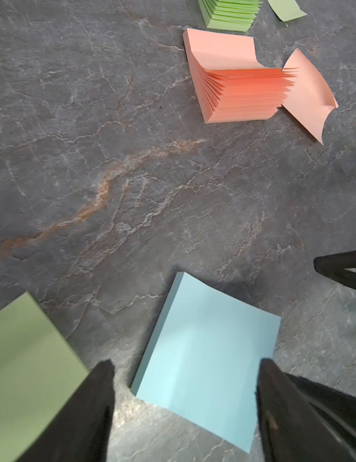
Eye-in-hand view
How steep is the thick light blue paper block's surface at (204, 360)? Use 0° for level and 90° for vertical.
16 degrees

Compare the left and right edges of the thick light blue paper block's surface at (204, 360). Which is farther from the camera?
The right edge

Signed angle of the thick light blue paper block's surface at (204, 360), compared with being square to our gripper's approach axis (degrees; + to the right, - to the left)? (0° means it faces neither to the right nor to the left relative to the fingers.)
14

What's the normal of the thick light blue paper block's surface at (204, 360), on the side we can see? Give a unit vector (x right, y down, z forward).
[0.17, -0.24, -0.96]

